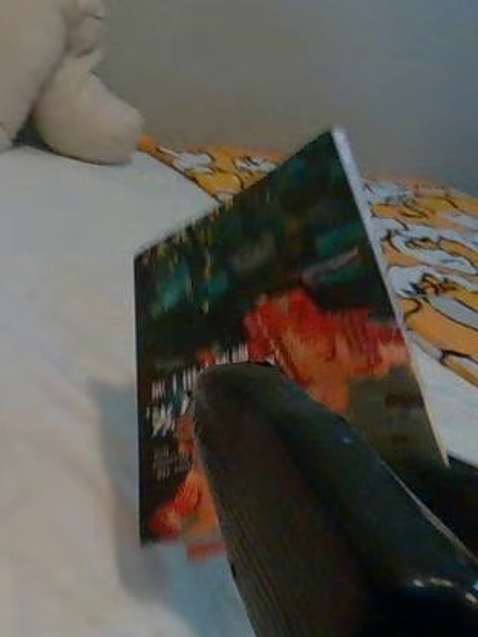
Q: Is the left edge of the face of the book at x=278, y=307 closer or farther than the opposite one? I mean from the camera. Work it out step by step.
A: Normal (right, down, forward): x=-0.60, y=-0.41, z=-0.69
Result: Farther
